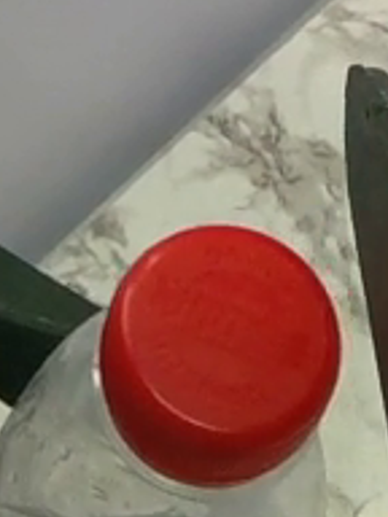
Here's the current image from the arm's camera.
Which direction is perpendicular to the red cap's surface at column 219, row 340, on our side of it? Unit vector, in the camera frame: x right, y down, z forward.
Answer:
(-0.02, -0.53, -0.85)
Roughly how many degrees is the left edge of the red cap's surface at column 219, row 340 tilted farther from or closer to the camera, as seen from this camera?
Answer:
0°
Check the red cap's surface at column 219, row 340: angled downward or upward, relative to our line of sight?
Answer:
upward
